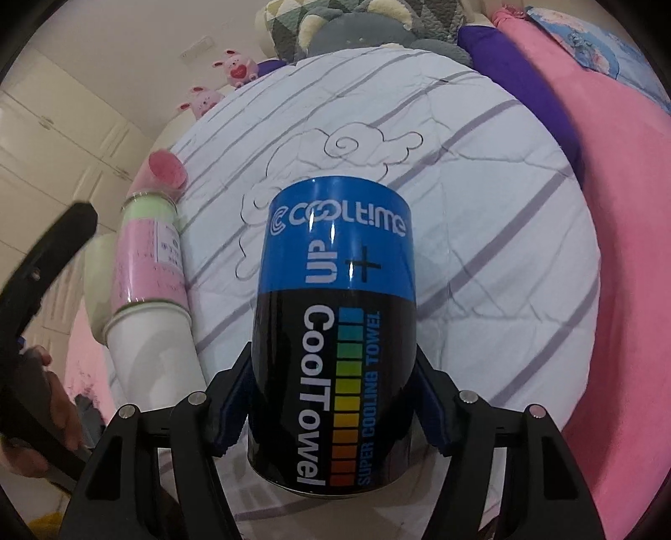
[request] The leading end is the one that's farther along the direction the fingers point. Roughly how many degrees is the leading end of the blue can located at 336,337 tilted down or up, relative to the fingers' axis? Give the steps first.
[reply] Ends: upper 342,176; lower 328,496
Axis, lower to upper (right, down, forward): (0.04, -0.95, 0.31)
Fingers: (-0.02, -0.21, 0.98)
Result: 60 degrees up
